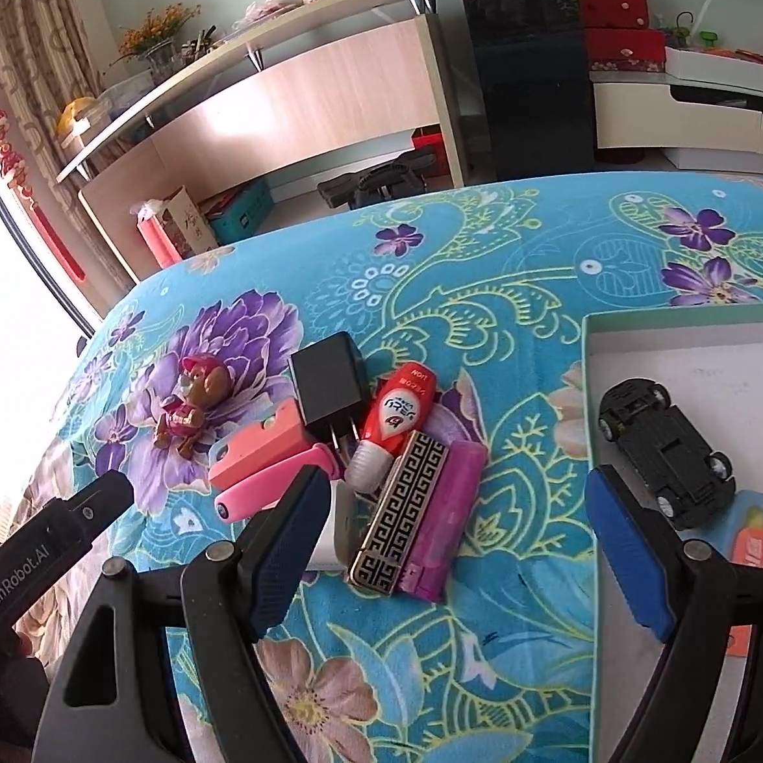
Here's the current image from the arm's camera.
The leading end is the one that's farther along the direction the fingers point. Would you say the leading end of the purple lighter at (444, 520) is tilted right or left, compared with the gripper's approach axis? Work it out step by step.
Ends: upper (473, 440); lower (415, 598)
Axis, lower to upper (right, down, forward): x=0.41, y=-0.76, z=0.50
Fingers: x=0.17, y=-0.29, z=0.94
Result: Right.
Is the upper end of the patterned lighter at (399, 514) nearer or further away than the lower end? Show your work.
Ends: upper (430, 435); lower (368, 593)
Axis, lower to upper (right, down, forward): x=0.39, y=-0.78, z=0.48
Result: Further away.
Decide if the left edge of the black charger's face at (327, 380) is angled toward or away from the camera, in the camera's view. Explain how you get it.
Normal (right, down, forward): x=-0.29, y=-0.46, z=-0.84
Result: Away.
